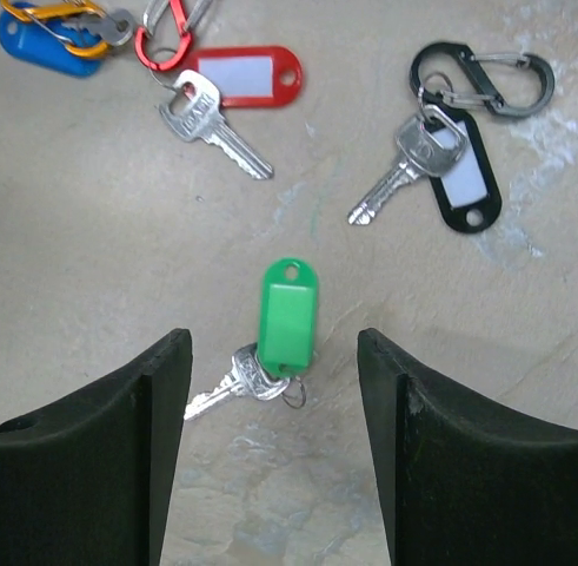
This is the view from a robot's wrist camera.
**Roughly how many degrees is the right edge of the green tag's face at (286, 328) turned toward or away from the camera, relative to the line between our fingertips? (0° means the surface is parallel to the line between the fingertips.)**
toward the camera by 5 degrees

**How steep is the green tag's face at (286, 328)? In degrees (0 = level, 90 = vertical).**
5 degrees

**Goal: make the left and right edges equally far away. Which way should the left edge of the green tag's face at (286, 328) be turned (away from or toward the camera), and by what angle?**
turn it toward the camera by 5 degrees

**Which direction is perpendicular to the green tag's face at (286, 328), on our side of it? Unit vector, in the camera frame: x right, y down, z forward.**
x=-0.07, y=0.03, z=-1.00

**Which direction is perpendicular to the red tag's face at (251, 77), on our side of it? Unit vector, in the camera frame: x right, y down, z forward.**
x=-0.11, y=0.16, z=-0.98

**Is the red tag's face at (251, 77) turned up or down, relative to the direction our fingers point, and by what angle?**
up by 41 degrees

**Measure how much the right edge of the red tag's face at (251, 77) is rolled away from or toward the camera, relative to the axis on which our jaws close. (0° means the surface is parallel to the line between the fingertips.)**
toward the camera by 7 degrees

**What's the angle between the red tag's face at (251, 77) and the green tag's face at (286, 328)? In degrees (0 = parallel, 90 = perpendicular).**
8 degrees

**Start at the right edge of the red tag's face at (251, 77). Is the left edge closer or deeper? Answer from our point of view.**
deeper

